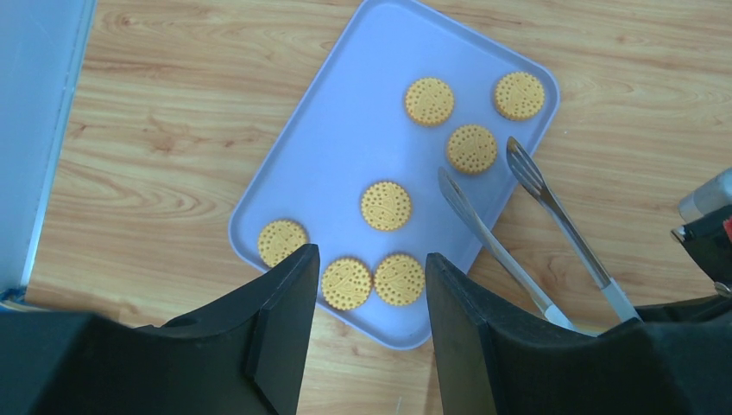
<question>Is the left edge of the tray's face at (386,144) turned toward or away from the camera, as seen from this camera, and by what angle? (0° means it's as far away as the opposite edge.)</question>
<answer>1° away</answer>
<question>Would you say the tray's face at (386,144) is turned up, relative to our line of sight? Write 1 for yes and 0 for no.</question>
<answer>1</answer>
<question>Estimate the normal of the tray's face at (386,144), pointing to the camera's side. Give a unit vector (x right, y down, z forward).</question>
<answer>[-0.07, -0.12, -0.99]</answer>
